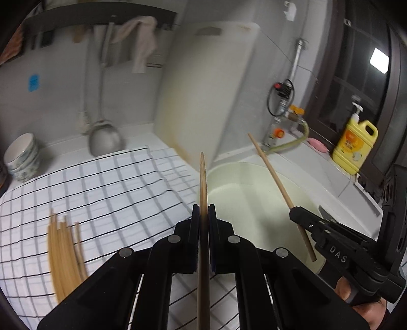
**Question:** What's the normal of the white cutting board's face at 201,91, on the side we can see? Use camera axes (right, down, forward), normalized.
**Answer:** x=-0.67, y=0.23, z=-0.70

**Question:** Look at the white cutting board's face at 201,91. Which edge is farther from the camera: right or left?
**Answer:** left

